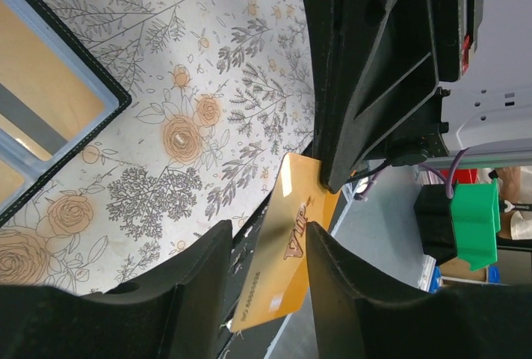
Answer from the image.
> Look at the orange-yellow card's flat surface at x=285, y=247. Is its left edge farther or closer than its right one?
Closer.
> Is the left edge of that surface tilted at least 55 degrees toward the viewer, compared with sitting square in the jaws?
No.
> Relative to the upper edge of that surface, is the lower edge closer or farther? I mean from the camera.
Farther.
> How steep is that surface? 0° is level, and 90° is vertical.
19 degrees.
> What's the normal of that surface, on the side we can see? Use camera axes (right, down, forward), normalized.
x=0.65, y=0.27, z=-0.71
